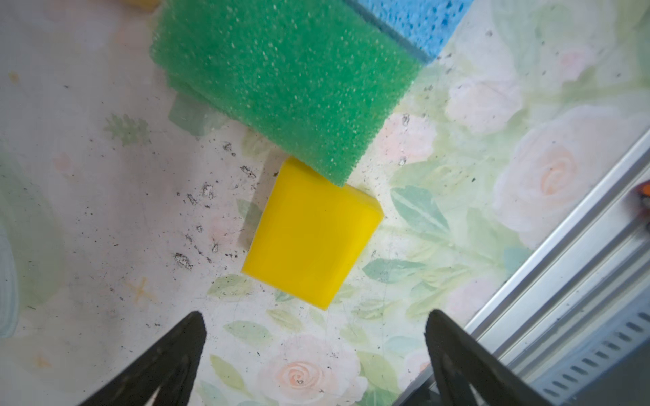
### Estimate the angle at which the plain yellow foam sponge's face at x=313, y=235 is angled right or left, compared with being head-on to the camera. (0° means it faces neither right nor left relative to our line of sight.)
Left by 5°

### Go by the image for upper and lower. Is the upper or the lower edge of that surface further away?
The lower edge

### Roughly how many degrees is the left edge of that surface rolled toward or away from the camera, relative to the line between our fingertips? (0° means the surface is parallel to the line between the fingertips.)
Away from the camera by 4°

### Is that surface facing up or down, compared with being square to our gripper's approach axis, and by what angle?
Up by 8°

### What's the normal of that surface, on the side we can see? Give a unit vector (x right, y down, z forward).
[-0.02, 0.35, -0.94]

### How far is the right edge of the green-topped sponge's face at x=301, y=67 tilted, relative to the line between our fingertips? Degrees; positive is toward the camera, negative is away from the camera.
5

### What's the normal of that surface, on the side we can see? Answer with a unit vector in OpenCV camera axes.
[-0.05, 0.36, -0.93]

